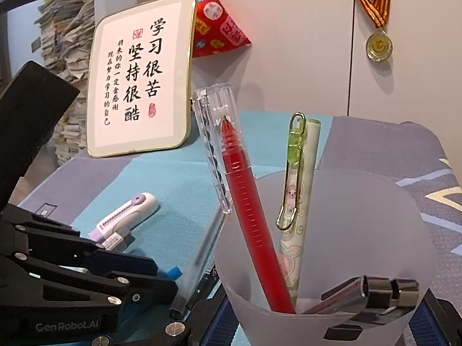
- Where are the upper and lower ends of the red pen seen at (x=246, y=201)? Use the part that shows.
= (x=216, y=85) and (x=286, y=315)
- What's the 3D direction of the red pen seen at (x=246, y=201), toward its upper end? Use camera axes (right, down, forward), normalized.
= [-0.28, -0.96, 0.02]
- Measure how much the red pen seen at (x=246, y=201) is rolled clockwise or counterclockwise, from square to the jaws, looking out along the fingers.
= 15° counterclockwise
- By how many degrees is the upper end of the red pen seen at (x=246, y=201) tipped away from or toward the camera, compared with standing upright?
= 30° away from the camera
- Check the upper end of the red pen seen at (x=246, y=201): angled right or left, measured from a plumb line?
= left
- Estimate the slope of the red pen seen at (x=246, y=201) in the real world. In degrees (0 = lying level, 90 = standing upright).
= 59°
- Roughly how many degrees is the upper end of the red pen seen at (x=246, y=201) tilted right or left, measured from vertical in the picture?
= 17° left
